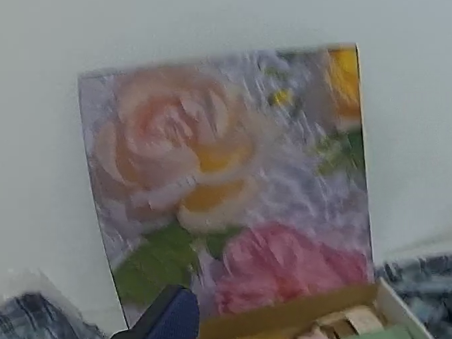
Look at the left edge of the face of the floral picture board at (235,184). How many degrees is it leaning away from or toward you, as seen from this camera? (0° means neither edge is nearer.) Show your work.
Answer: Normal (right, down, forward): x=0.04, y=0.14, z=-0.99
Result: 3 deg toward
